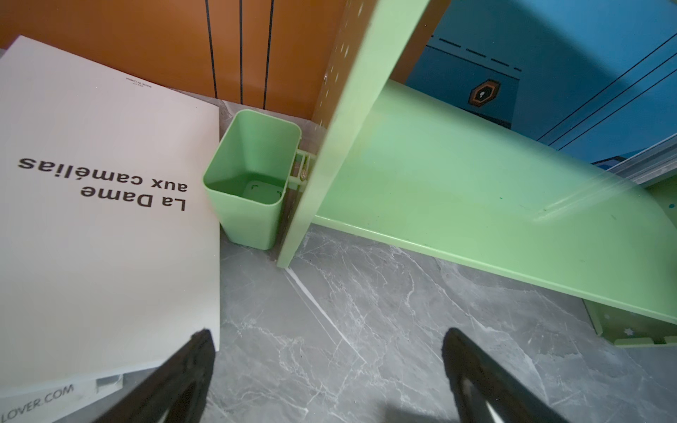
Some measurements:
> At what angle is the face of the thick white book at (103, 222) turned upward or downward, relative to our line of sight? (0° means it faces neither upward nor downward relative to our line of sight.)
32° up
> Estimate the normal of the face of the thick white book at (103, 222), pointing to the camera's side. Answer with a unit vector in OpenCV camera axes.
(0.56, -0.55, -0.62)
